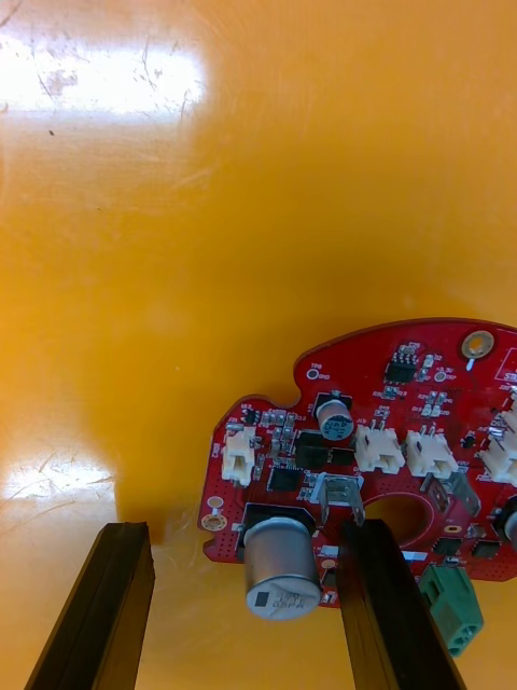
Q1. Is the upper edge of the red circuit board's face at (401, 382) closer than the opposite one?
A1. yes

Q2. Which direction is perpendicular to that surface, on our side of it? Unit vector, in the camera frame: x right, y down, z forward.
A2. [0.06, 0.47, -0.88]

